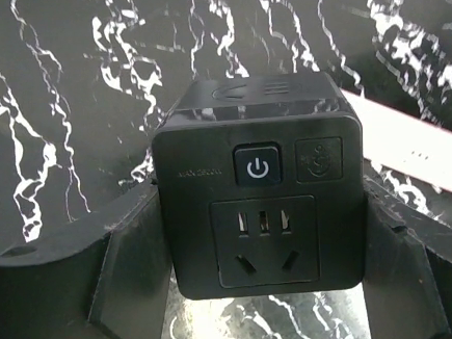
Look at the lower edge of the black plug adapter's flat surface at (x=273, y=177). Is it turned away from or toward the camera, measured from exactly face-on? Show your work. Normal (right, down, forward): (-0.11, 0.36, -0.92)
Result: Away
